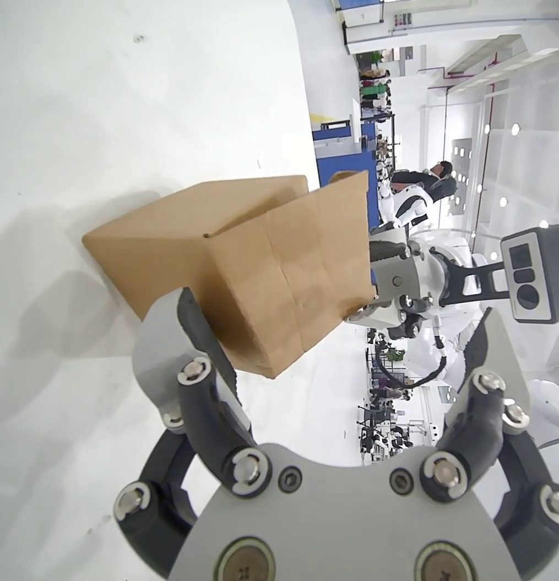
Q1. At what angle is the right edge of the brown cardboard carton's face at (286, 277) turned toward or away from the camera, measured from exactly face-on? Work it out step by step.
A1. Normal (right, down, forward): (0.57, 0.24, -0.78)
Result: 37° away

